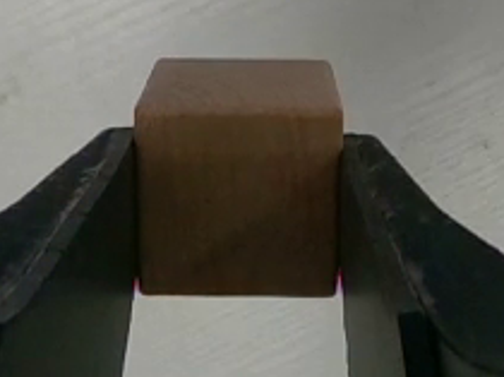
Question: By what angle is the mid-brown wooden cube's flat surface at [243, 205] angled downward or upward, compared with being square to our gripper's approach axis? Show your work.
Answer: Normal (right, down, forward): (0.00, 0.39, -0.92)
Fingers: (0.02, -0.86, 0.51)
Result: up by 36 degrees

